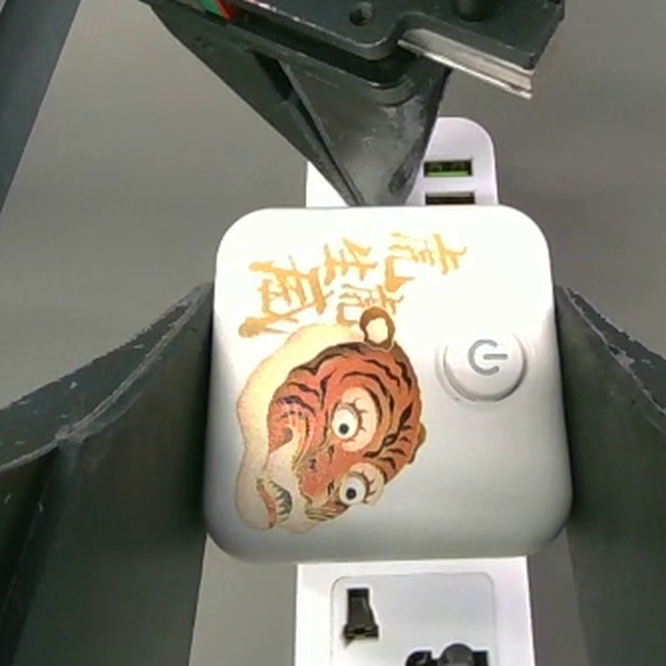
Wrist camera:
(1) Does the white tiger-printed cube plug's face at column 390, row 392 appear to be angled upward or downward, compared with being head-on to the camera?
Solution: upward
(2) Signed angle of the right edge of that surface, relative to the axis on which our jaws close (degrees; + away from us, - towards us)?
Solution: 3
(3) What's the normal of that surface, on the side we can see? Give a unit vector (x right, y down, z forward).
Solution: (-0.03, -0.22, -0.98)
